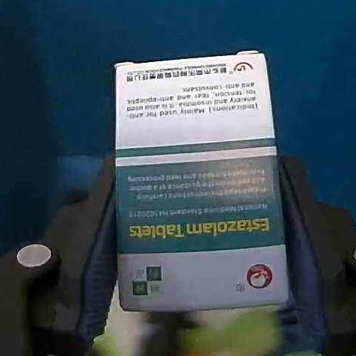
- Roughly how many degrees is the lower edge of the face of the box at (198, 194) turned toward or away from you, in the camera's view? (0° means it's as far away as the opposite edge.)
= toward me by 3 degrees
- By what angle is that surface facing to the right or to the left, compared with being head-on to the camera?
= to the left by 7 degrees
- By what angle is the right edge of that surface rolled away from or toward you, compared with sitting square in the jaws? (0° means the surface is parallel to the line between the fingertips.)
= toward me by 7 degrees
